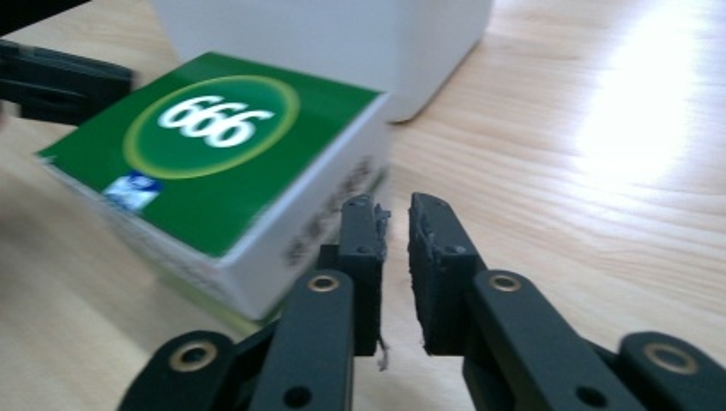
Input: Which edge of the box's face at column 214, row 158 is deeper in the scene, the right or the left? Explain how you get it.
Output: Normal (right, down, forward): (-0.10, -0.65, -0.75)
Result: Left
